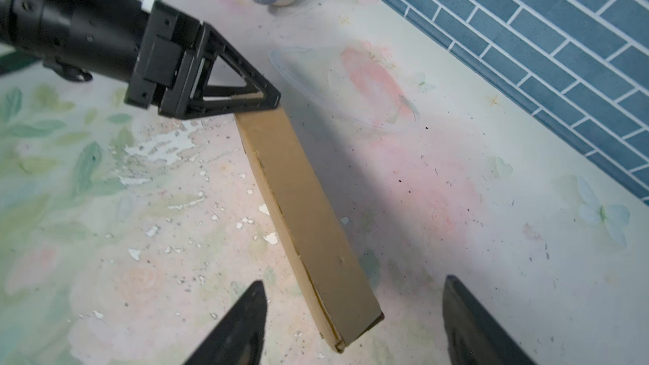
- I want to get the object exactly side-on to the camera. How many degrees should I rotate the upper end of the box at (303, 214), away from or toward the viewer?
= Turn it toward the viewer by 14°.
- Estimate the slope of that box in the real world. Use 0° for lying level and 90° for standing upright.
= 1°.
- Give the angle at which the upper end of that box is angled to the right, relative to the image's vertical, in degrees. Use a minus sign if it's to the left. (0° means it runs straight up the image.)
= -25
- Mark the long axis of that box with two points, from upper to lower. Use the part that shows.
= (254, 105) and (360, 337)
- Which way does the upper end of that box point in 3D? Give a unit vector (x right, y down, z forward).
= x=-0.47, y=-0.85, z=0.26
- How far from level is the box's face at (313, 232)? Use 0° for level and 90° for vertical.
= 7°.
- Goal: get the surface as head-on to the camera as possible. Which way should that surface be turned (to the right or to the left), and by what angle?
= Turn it to the left by 12°.
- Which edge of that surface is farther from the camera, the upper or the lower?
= The upper edge.
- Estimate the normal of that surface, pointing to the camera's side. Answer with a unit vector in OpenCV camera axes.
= x=0.23, y=-0.40, z=-0.89
